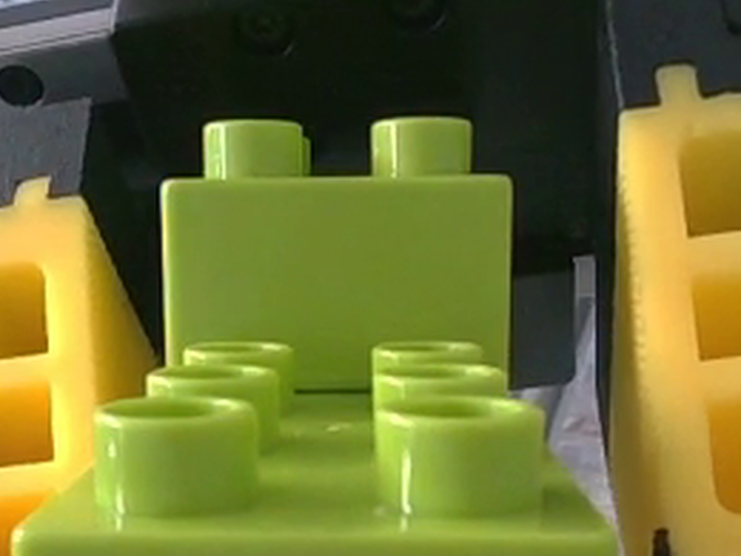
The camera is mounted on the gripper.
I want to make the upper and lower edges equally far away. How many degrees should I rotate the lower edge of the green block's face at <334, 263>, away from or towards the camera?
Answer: Turn it towards the camera by 2°.
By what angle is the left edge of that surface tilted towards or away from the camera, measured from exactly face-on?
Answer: 0°.
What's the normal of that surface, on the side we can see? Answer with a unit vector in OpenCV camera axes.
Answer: (0.04, 0.05, -1.00)
